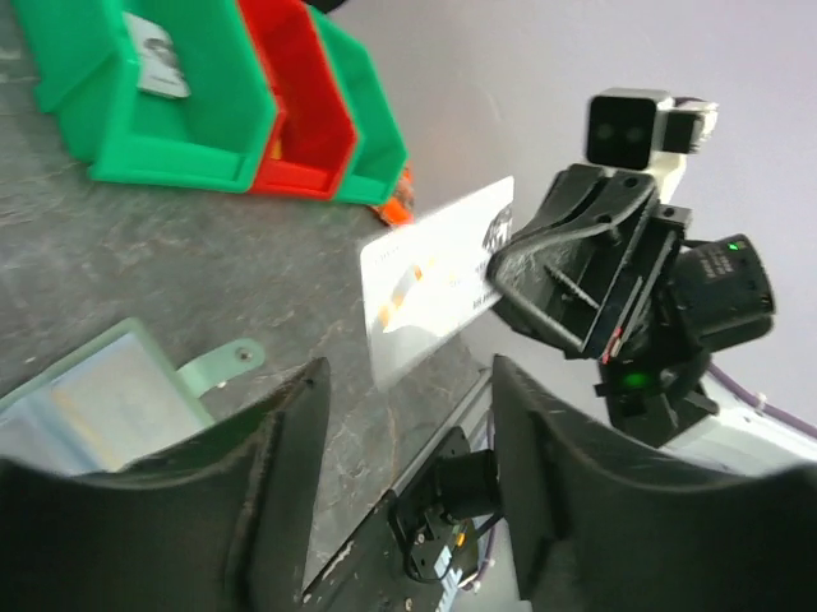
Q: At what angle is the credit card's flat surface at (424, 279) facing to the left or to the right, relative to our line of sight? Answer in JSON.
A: {"direction": "right", "degrees": 51}
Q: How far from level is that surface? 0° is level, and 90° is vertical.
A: 37 degrees
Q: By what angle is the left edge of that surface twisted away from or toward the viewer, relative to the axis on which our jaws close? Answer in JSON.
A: {"direction": "toward", "degrees": 48}
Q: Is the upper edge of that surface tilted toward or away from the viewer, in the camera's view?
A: toward
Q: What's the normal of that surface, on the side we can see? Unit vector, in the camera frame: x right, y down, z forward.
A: (0.74, 0.25, -0.62)
